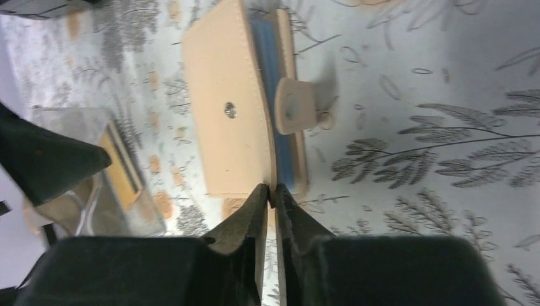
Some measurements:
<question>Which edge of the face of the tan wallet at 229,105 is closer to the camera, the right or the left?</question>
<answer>right</answer>
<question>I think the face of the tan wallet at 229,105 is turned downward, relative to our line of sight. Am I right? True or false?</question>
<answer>true</answer>
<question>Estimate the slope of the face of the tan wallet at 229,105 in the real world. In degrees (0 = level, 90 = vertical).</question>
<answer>7 deg</answer>
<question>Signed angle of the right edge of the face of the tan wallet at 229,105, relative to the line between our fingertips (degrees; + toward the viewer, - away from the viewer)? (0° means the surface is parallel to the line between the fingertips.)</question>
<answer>43</answer>
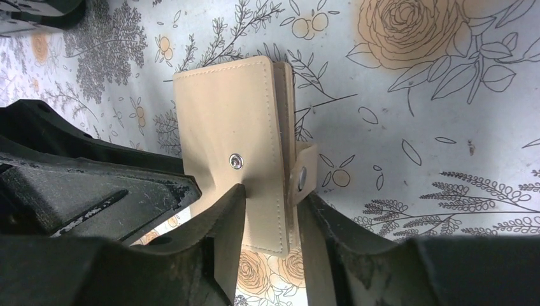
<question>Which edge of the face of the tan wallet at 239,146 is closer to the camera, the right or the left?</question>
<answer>right</answer>
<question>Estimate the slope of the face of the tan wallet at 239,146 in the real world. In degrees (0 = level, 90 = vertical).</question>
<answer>1 deg</answer>
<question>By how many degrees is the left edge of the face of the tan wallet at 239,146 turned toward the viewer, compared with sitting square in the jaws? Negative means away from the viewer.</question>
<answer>-32</answer>
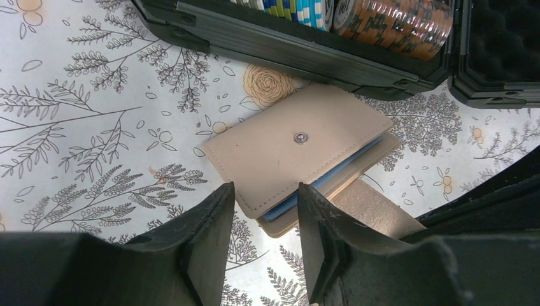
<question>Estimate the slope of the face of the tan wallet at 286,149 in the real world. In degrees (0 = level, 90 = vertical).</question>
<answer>42 deg</answer>
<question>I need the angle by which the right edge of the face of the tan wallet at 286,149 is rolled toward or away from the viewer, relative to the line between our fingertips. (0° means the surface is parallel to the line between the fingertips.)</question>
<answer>toward by 7 deg</answer>
